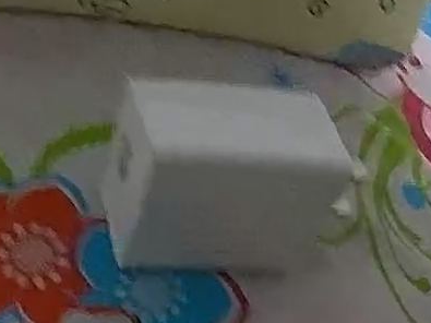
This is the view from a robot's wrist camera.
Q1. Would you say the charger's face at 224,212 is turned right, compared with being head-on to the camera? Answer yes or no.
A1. Yes.

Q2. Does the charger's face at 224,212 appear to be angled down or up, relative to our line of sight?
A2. Down.

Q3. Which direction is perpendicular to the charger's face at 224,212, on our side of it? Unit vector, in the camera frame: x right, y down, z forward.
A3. x=0.25, y=0.70, z=-0.67

